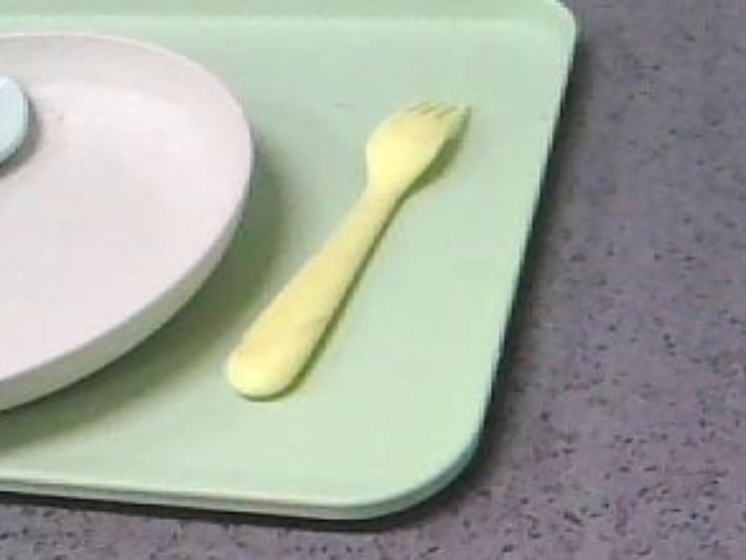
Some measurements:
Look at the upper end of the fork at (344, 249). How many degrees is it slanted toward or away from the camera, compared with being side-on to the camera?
47° away
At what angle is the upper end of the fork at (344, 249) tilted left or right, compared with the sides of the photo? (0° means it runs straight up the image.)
32° right
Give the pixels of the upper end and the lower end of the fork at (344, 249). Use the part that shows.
(444, 90) and (249, 399)
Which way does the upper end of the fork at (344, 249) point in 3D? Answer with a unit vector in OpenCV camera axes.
[0.37, -0.59, 0.72]
